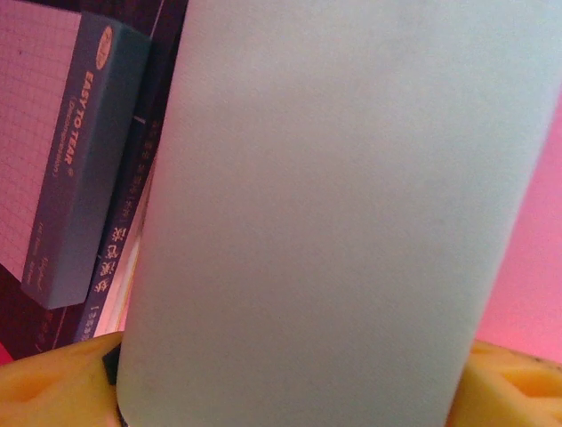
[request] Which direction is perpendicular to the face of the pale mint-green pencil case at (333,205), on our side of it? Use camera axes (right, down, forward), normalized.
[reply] [-0.18, 0.07, -0.98]
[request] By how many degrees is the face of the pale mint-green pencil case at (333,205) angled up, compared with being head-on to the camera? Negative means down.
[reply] -3
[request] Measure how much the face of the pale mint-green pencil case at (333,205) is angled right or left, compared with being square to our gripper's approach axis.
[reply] 12° left.
